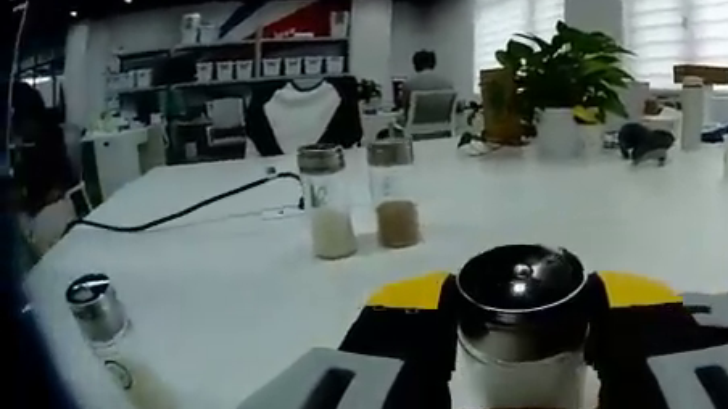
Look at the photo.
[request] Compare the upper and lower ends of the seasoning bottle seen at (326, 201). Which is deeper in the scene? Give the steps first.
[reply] Ends: upper (319, 143); lower (337, 258)
Axis, lower to upper (right, down, forward): (-0.12, -0.94, -0.31)
Result: The lower end
